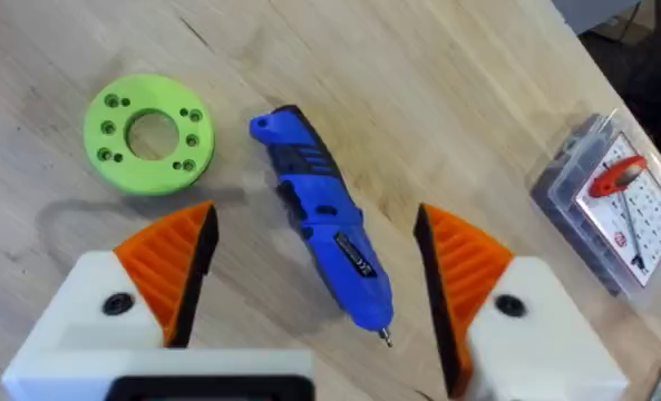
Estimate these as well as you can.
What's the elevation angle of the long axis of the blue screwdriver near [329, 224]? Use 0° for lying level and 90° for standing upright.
8 degrees
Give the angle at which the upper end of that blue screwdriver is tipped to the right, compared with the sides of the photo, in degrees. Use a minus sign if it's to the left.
-25
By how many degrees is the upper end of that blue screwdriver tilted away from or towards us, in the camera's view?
Towards by 6 degrees
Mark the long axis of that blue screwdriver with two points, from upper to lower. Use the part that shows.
[275, 107] and [387, 347]
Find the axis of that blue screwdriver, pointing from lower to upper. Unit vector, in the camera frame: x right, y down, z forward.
[-0.42, -0.91, -0.04]
